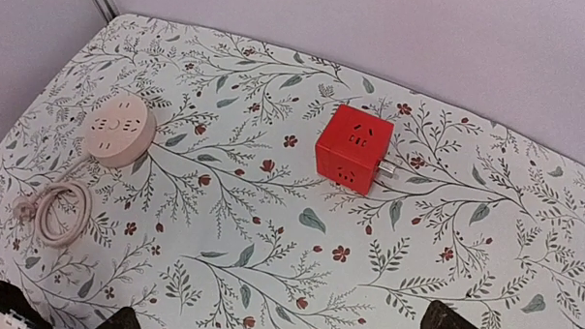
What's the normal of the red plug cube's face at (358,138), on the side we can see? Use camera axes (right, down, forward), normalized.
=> (-0.12, -0.47, -0.88)
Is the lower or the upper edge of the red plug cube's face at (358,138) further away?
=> upper
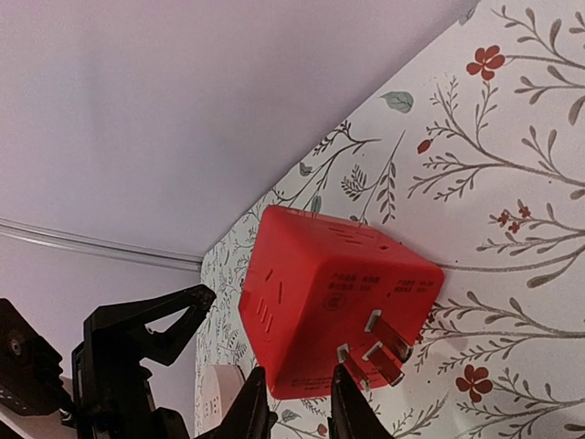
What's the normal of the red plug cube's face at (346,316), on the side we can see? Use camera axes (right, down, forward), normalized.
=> (0.32, 0.30, -0.90)
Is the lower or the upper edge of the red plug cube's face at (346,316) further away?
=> lower
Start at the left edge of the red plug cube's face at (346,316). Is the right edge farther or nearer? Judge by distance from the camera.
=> farther
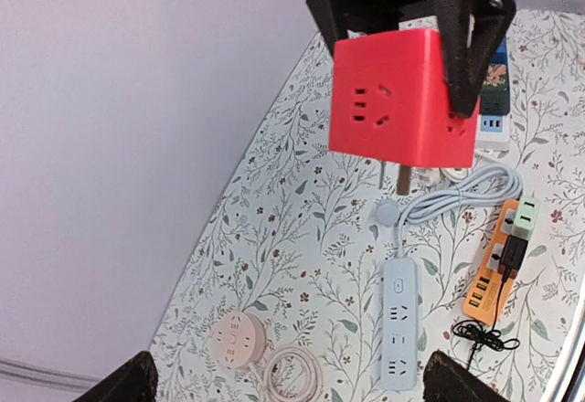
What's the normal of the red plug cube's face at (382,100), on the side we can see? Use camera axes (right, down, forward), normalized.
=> (-0.80, 0.07, -0.59)
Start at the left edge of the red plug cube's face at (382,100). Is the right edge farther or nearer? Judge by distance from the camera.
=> nearer
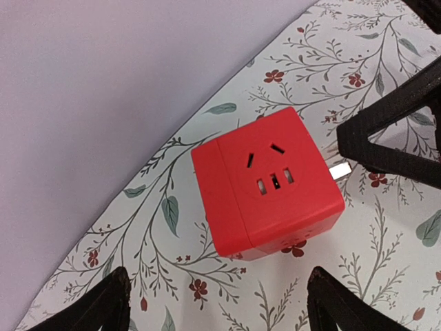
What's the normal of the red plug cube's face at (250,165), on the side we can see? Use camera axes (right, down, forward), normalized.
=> (-0.32, -0.40, -0.86)
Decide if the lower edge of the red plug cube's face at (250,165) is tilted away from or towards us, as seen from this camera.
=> towards
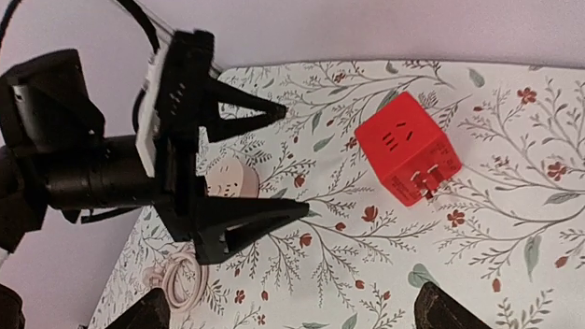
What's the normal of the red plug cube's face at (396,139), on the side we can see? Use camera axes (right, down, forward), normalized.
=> (-0.63, -0.44, -0.64)
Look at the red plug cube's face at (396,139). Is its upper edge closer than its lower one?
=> no
